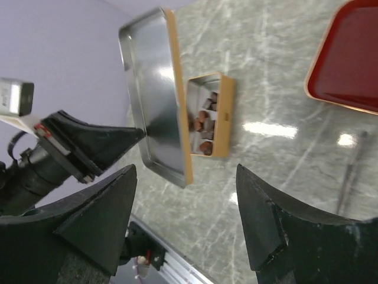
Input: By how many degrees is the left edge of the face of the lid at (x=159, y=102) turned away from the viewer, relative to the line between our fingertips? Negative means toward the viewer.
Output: 57
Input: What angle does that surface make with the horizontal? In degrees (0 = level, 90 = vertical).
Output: 24 degrees
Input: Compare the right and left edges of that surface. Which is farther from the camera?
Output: left
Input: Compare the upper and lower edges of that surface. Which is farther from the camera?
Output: lower
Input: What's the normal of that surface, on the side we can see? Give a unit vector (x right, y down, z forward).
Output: x=-0.85, y=0.25, z=-0.47
